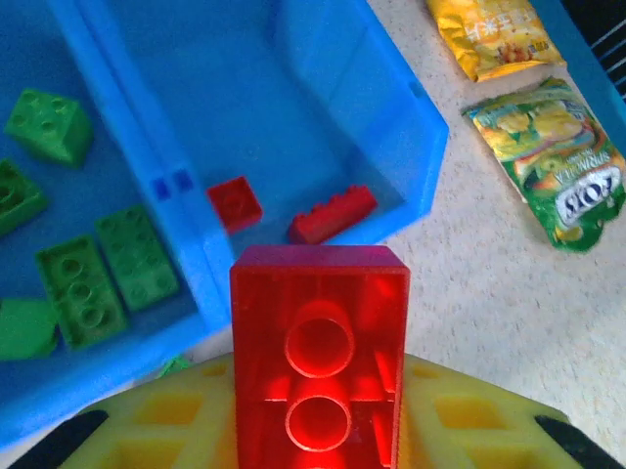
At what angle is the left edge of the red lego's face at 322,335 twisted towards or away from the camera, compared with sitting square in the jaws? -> Towards the camera by 3 degrees.
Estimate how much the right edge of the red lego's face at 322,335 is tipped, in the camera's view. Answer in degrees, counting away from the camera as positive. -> 3
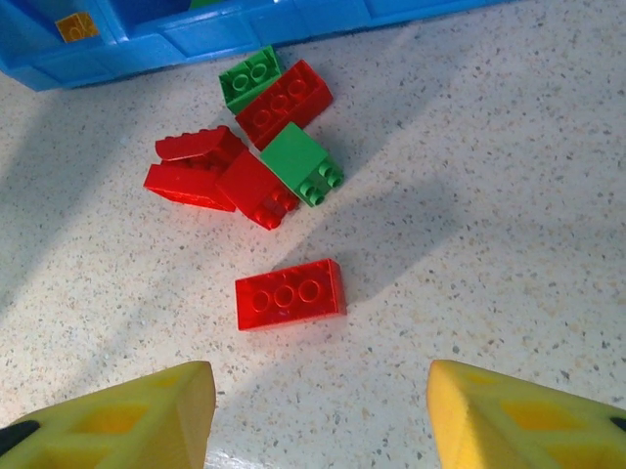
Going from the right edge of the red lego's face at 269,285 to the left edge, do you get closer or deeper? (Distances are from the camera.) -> Deeper.
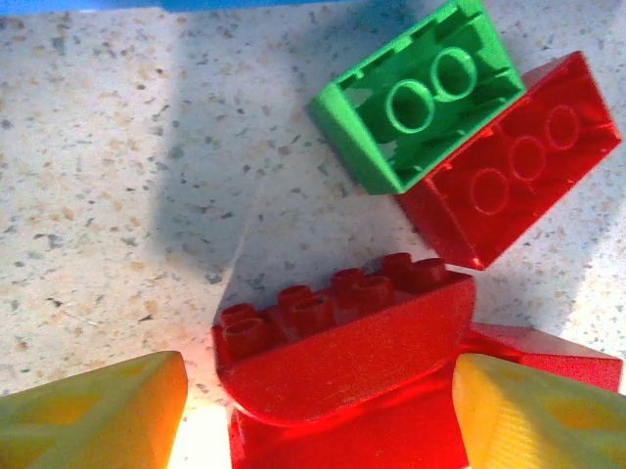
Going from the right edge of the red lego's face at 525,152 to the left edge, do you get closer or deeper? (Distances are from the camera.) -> Closer.
